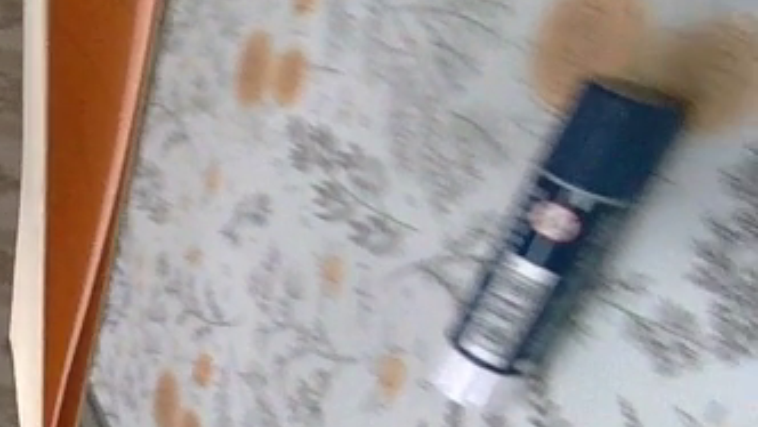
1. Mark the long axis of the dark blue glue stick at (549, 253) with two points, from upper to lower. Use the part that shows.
(642, 87) and (462, 405)
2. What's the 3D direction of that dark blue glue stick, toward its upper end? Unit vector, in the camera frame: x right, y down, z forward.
(0.36, -0.87, -0.35)
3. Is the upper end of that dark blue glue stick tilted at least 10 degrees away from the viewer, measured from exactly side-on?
no
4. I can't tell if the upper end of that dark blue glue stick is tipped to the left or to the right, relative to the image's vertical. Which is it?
right
